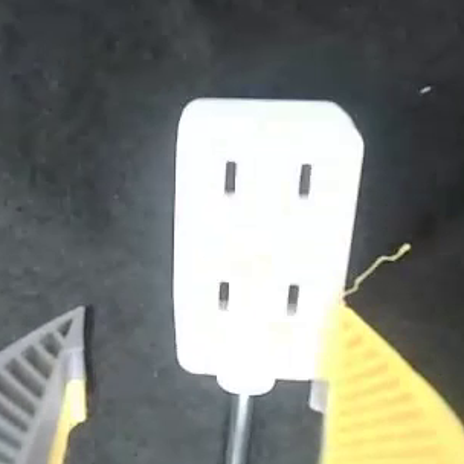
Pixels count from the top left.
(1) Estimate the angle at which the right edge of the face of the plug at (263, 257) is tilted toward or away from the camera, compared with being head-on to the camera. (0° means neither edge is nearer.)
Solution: 5° away from the camera.
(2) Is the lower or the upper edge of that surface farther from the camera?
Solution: The lower edge.
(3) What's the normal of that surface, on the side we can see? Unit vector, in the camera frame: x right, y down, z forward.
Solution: (0.04, 0.40, -0.92)
